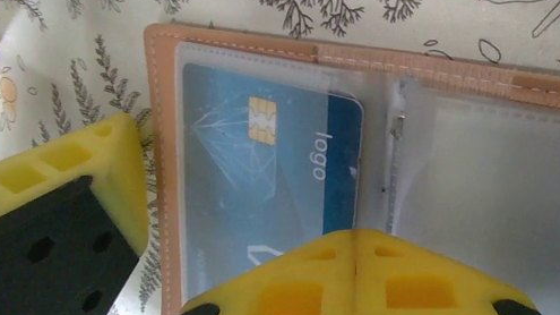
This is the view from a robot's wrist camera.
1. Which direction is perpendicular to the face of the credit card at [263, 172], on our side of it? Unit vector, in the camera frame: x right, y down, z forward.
[-0.62, 0.32, -0.72]
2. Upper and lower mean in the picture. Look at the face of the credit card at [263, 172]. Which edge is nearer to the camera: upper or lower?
Upper.
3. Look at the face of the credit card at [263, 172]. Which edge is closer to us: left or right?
Right.
